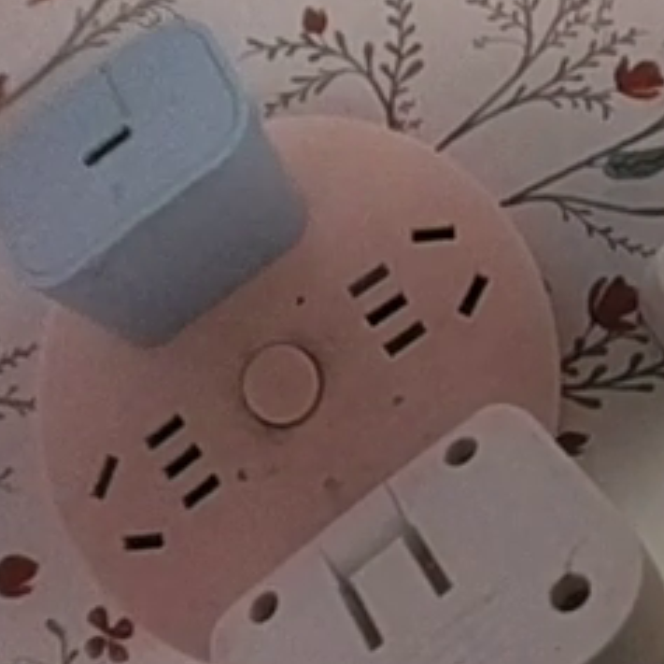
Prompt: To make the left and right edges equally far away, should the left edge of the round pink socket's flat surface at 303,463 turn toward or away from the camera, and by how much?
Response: turn it toward the camera by 13°

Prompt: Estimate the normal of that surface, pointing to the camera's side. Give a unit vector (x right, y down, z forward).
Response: [-0.19, -0.22, -0.96]

